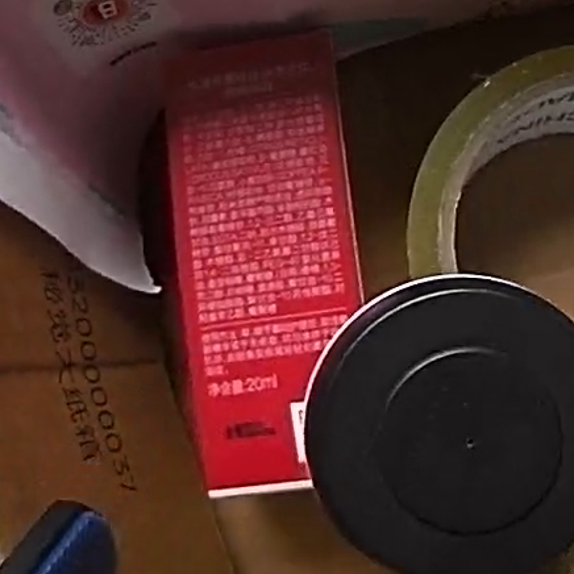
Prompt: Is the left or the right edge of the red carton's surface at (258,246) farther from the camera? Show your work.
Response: Normal (right, down, forward): x=-0.16, y=-0.10, z=-0.98
Result: left

